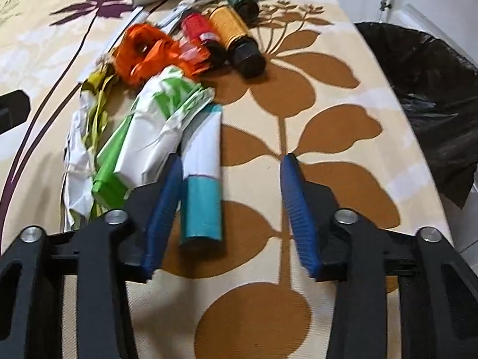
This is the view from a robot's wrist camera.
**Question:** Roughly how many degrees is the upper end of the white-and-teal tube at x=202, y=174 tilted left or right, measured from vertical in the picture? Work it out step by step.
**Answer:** Ends: upper x=203, y=103; lower x=203, y=244
Result: 0°

